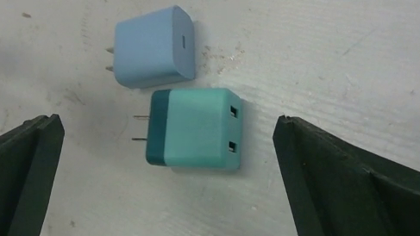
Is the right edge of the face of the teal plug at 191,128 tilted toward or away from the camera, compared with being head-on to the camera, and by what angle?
Toward the camera by 24 degrees

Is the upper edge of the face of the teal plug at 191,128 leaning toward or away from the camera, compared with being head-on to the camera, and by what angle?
Away from the camera by 10 degrees

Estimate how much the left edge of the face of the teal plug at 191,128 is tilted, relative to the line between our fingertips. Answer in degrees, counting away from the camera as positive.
27

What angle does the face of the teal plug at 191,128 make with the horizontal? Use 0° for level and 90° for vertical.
3 degrees

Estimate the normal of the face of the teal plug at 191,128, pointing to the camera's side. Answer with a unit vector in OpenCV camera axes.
x=-0.36, y=-0.18, z=-0.91

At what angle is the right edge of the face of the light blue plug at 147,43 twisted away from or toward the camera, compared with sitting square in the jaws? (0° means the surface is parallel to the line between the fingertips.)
Toward the camera by 30 degrees

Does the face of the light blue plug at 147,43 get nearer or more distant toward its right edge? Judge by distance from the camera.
Nearer

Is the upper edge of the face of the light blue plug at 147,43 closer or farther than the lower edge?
Farther

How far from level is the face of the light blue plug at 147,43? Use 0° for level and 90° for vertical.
1 degree

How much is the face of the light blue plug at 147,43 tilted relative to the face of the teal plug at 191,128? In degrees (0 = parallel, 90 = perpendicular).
4 degrees

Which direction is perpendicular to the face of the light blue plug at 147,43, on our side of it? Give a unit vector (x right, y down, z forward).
x=-0.42, y=-0.19, z=-0.89

